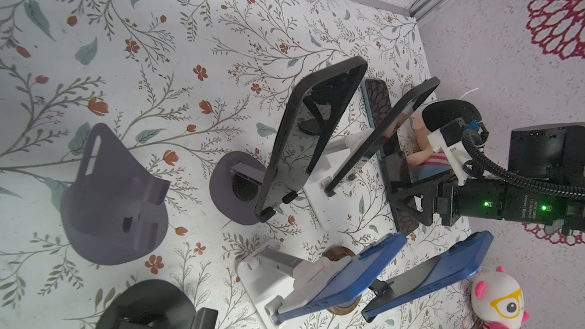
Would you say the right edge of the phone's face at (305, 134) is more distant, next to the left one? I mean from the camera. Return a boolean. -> True
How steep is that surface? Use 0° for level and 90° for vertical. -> 65°.
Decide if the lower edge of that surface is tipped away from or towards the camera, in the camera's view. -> Away.
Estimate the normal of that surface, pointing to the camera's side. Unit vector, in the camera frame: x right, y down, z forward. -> [0.66, 0.68, -0.31]
